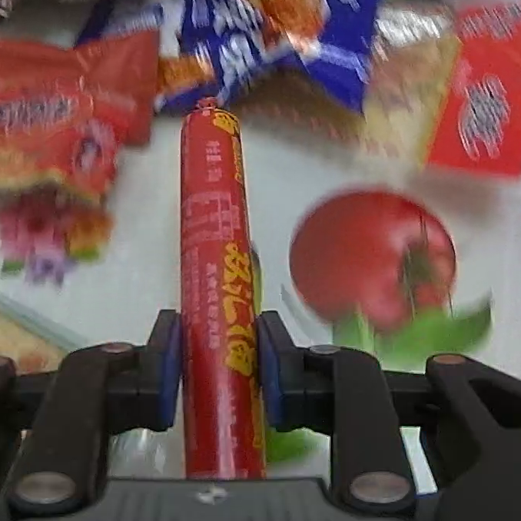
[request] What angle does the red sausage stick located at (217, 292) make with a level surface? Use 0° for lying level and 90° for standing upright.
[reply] 8 deg.
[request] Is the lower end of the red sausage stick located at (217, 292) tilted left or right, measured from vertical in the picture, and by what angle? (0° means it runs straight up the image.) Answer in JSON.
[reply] {"direction": "right", "degrees": 3}
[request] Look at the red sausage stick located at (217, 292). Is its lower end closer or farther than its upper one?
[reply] Closer.
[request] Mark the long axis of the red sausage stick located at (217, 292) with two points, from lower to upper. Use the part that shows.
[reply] (227, 479) and (207, 103)
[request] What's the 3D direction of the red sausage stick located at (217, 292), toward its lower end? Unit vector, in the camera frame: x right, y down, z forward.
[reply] x=0.09, y=0.83, z=-0.55
